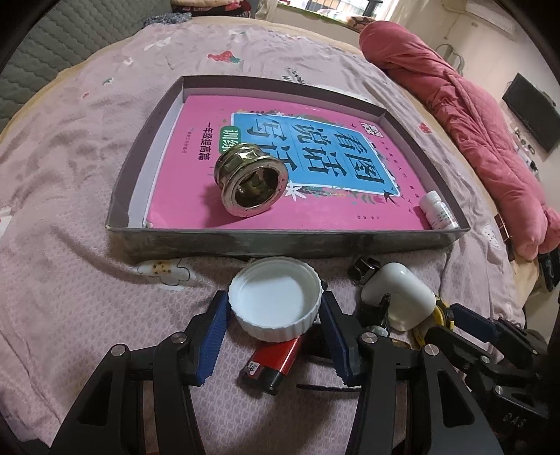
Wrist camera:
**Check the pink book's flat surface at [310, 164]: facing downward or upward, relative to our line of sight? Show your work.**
Normal (right, down, forward): [0.23, -0.54, -0.81]
Result: up

